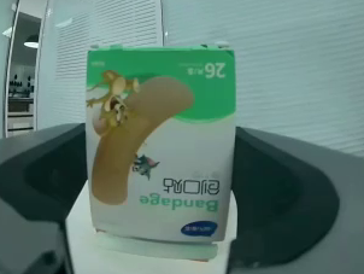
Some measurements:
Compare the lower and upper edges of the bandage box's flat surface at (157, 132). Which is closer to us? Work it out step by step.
Normal (right, down, forward): x=0.03, y=0.33, z=-0.94
Result: Upper
